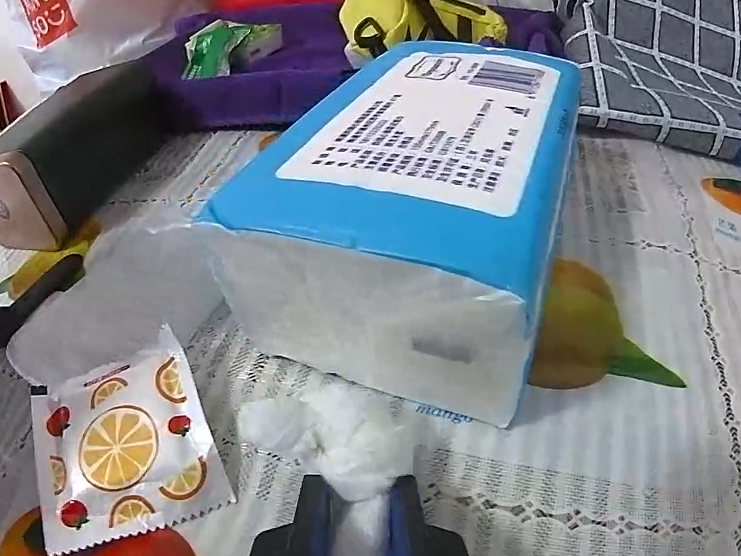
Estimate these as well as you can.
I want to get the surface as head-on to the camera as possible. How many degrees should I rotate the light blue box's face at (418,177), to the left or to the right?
turn it 3° right
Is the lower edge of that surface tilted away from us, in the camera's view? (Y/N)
N
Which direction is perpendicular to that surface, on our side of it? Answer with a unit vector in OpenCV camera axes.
[-0.10, -0.71, -0.70]
